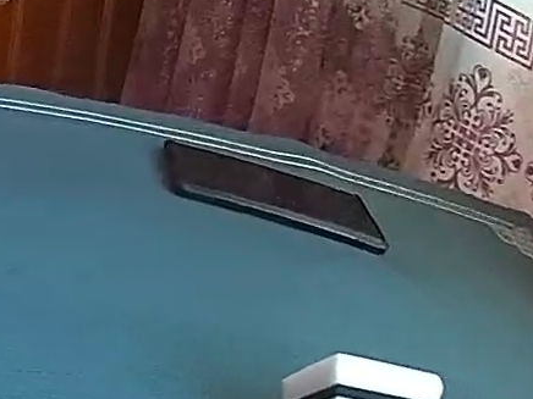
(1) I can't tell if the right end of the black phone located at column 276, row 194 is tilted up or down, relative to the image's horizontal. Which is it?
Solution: down
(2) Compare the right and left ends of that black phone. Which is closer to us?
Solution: left
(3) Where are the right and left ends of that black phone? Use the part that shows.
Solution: column 390, row 232 and column 160, row 162
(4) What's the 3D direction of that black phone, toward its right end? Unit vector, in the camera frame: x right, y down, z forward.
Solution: x=0.92, y=0.23, z=0.33
